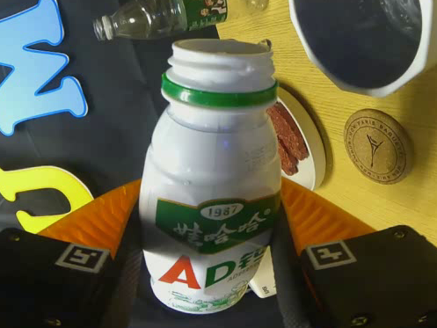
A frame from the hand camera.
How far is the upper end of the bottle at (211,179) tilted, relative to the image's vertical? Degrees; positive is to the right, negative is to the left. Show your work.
Ends: upper (225,39); lower (194,313)
Result: 6
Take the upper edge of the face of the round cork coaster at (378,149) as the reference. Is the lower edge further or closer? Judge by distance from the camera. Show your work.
Normal (right, down, forward): x=-0.93, y=0.33, z=-0.16
Result: further
